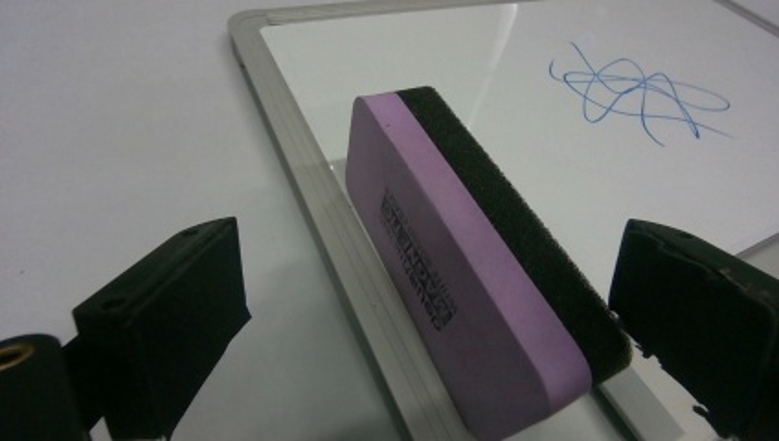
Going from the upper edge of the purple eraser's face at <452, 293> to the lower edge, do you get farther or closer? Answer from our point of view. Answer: farther
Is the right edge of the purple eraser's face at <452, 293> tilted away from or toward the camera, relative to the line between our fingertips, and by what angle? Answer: 61° toward
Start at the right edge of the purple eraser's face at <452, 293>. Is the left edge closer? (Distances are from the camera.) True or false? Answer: false
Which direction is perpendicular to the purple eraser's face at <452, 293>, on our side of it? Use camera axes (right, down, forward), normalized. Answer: [-0.87, 0.22, -0.44]
